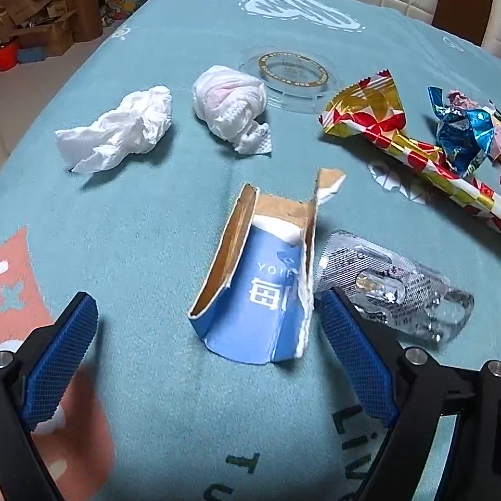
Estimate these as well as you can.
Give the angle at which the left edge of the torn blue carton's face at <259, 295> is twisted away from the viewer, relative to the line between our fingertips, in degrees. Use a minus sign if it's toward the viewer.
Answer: 0
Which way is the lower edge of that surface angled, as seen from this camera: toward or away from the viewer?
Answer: toward
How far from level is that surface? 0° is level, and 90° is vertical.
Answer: 1 deg
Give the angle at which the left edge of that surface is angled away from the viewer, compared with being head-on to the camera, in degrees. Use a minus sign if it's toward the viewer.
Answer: -10
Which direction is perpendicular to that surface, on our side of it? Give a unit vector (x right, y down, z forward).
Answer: x=0.13, y=-0.48, z=-0.87
